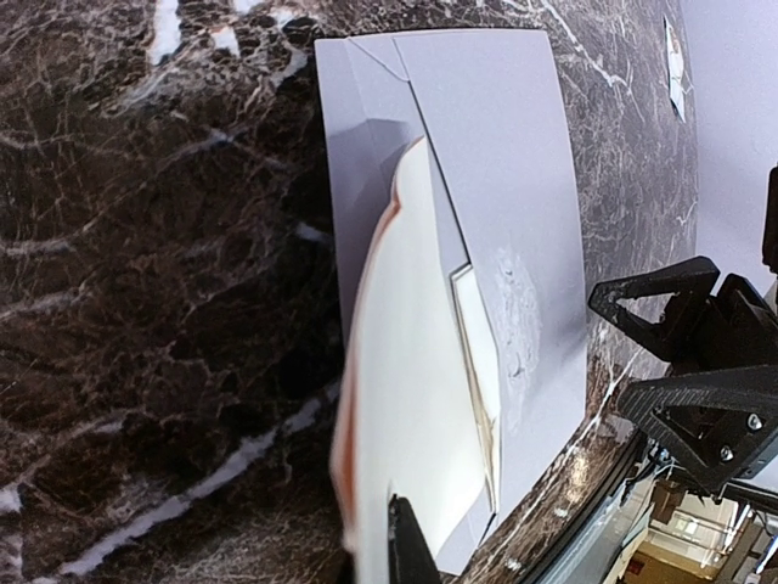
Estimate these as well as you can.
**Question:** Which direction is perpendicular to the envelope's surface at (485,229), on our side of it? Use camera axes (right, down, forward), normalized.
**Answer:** x=0.66, y=0.15, z=-0.74

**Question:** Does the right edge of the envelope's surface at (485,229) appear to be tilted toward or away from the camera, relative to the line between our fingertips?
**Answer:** away from the camera

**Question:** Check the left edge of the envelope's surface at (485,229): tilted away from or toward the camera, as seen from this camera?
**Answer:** toward the camera

